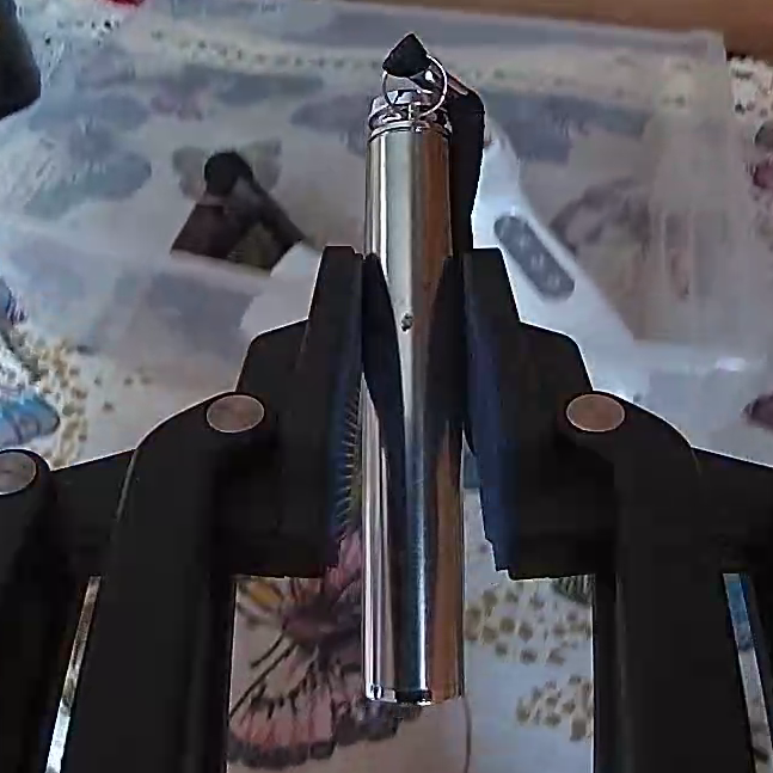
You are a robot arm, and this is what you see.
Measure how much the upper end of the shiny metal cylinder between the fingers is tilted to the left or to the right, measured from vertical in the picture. To the left by 1 degree.
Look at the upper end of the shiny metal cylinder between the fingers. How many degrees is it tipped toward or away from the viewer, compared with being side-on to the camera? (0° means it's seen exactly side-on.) Away from the viewer by 7 degrees.
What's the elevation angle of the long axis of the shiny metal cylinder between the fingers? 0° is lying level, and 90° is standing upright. 25 degrees.
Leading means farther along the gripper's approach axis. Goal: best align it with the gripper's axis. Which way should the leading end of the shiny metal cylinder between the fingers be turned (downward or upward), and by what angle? Turn it downward by 45 degrees.
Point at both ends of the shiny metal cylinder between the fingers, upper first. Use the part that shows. (413, 99) and (419, 704)
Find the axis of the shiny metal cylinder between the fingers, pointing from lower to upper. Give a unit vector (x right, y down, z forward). (0.00, -0.99, 0.13)
